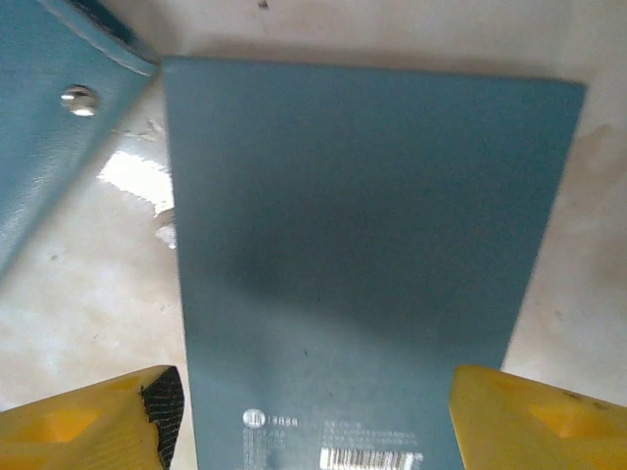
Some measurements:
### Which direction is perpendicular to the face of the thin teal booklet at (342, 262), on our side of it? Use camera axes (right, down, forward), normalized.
(-0.03, 0.35, -0.94)

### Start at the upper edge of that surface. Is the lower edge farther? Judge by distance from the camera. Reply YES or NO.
YES

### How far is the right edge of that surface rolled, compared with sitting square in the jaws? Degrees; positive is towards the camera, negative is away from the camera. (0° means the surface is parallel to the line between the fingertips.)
2

